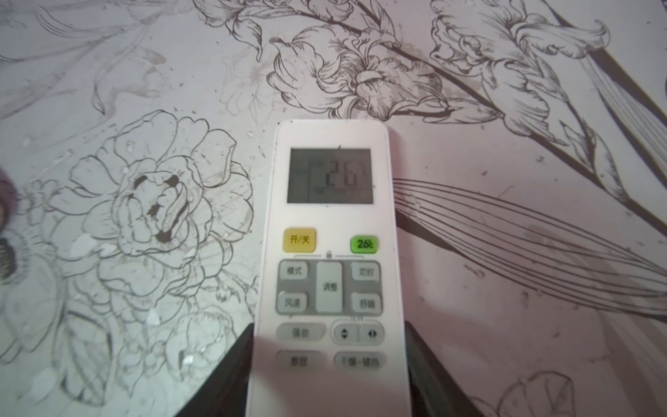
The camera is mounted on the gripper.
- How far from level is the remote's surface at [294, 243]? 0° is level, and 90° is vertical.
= 3 degrees
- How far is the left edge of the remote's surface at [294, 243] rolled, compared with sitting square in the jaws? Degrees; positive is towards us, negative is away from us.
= -1
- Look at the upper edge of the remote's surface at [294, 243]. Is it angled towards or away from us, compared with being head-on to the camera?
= Away from us
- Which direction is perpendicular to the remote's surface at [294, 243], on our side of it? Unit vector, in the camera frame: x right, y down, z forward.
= x=0.01, y=-0.32, z=-0.95
